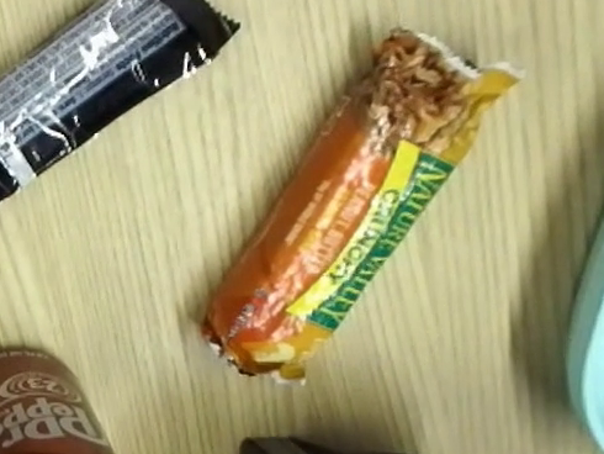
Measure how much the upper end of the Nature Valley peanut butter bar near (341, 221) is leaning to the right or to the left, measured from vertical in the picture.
To the right by 36°
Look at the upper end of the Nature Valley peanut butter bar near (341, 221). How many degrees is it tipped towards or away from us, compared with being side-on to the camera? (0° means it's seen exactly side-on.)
Away from us by 2°
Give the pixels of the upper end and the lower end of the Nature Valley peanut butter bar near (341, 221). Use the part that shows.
(464, 49) and (236, 368)
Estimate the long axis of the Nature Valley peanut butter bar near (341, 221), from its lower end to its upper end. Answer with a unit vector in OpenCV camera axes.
[0.52, -0.86, 0.01]
